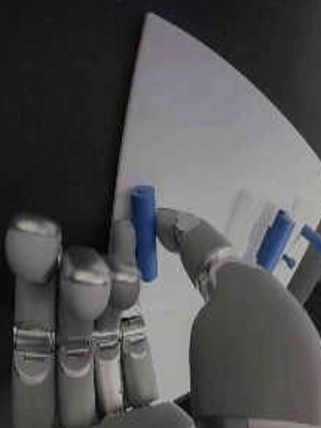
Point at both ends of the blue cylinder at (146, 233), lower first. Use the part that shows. (152, 281) and (140, 185)
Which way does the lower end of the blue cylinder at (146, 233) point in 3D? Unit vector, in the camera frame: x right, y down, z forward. [0.09, 0.89, 0.44]
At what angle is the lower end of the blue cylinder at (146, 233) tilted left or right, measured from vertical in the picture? Right by 7 degrees.
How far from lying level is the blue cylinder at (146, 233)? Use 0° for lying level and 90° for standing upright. 1 degree.
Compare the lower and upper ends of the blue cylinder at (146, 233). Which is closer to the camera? Upper.
